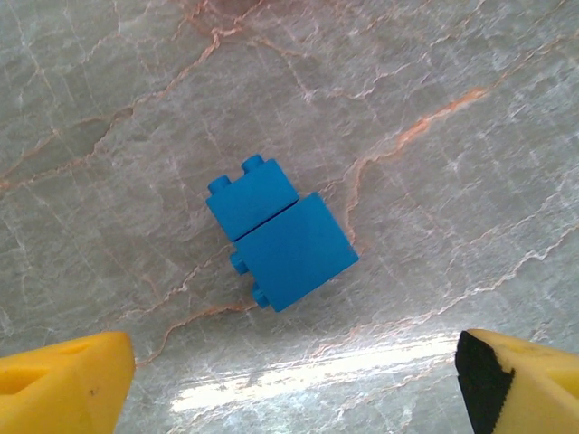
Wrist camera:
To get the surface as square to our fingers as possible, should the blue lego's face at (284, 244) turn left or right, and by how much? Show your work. Normal (right, down, forward): [0.05, -0.05, -1.00]
Fingers: [0.00, -0.43, 0.90]
Result: turn it left by 4°
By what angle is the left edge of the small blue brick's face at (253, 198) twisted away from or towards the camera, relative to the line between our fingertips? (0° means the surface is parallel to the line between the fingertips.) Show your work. Normal (right, down, forward): [0.05, -0.05, -1.00]
Line between the fingertips: [1.00, -0.02, -0.01]
Result: towards by 4°
